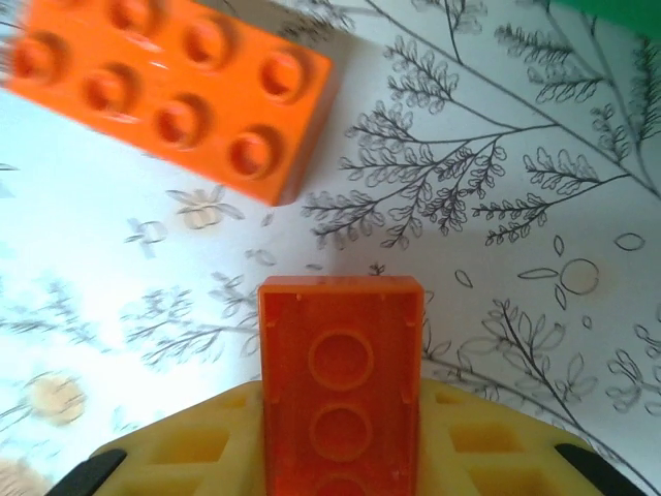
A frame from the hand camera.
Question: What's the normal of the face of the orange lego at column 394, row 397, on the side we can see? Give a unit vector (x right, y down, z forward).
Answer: [-0.03, 0.05, -1.00]

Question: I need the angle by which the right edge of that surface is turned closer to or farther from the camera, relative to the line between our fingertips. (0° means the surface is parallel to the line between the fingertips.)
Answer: Closer by 1°

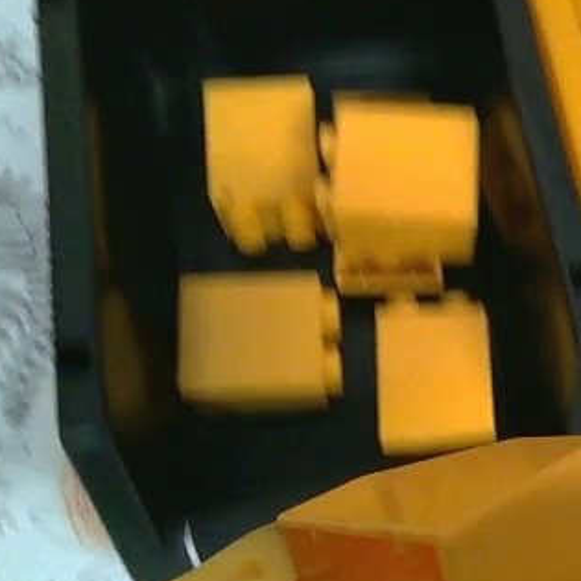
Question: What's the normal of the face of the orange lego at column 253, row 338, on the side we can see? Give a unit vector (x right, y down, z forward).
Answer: [-0.08, -0.27, -0.96]

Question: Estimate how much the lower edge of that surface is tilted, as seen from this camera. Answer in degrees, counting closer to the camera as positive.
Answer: 12

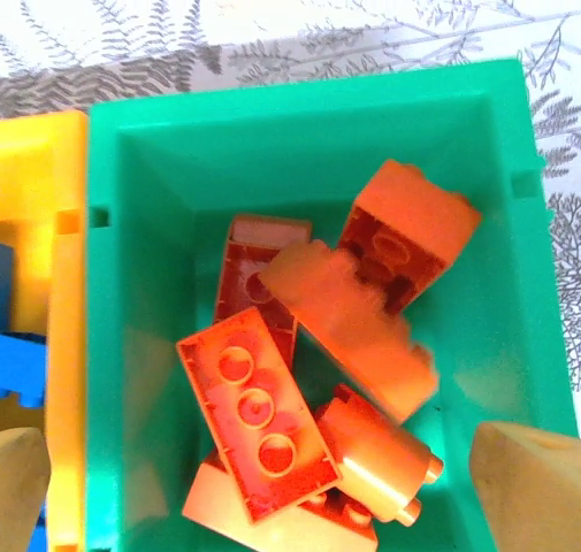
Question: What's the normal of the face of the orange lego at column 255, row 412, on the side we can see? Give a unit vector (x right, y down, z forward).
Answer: [0.01, -0.30, -0.95]

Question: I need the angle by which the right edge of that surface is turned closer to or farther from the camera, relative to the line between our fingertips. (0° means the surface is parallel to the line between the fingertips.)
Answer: Closer by 4°

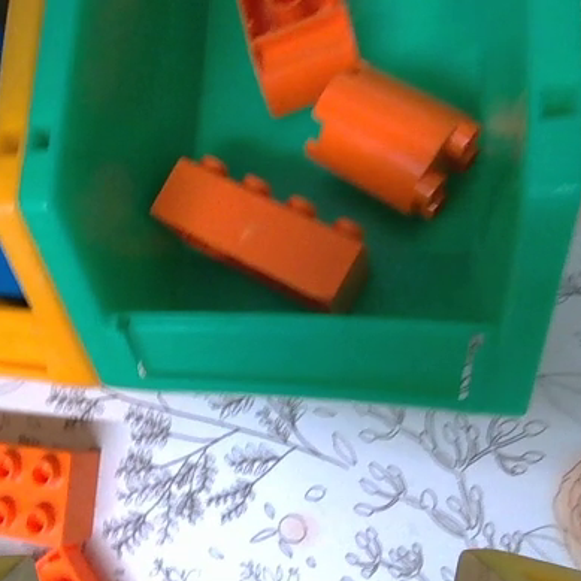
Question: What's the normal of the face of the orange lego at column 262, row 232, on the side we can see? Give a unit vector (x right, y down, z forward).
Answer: [-0.20, -0.23, -0.95]

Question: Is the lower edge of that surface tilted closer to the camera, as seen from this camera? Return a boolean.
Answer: True

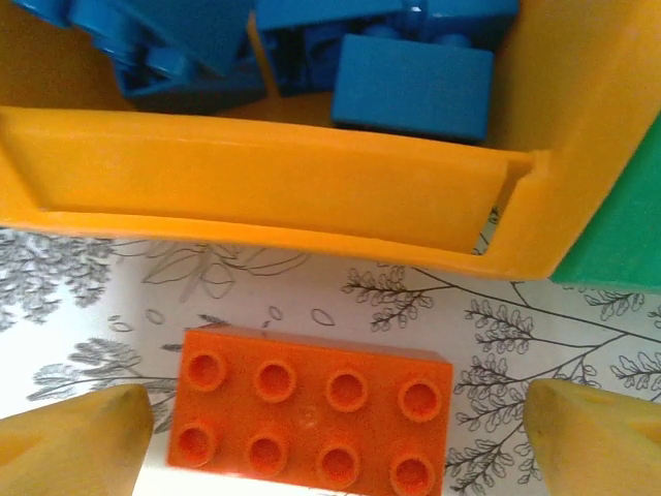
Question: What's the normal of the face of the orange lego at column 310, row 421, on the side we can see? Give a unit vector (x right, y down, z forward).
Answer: [-0.05, -0.14, -0.99]

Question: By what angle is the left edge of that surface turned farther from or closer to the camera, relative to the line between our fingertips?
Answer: Farther by 2°

